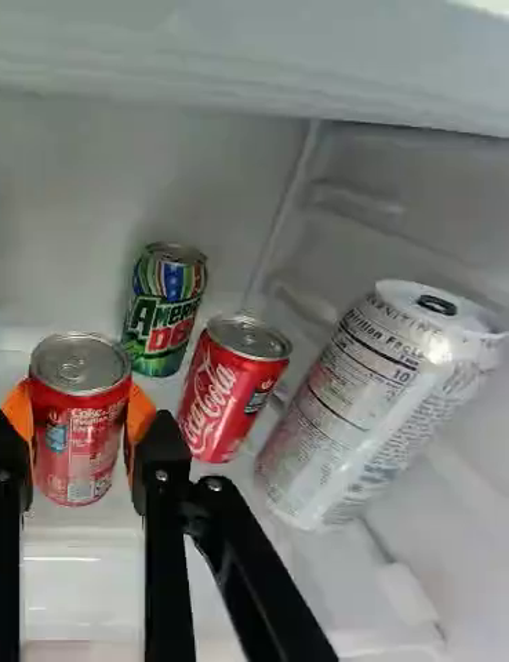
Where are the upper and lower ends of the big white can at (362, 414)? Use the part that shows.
(445, 290) and (285, 522)

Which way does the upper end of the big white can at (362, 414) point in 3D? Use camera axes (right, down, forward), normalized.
[0.31, -0.87, -0.38]

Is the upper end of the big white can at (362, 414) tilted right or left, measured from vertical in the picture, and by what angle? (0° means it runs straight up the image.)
Right by 35 deg.

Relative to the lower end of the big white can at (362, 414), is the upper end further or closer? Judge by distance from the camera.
Closer.

